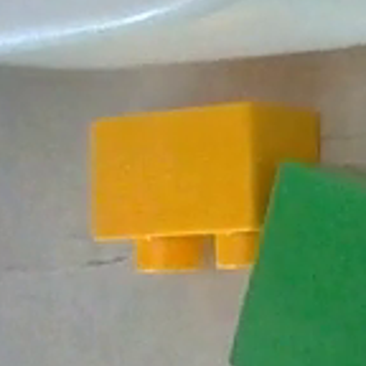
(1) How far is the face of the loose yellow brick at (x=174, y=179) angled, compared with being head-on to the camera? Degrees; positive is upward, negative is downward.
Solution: 3
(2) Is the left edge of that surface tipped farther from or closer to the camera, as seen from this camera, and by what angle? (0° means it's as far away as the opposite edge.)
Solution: 46° farther from the camera
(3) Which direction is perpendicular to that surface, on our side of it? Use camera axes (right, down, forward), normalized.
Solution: x=-0.72, y=-0.03, z=-0.70
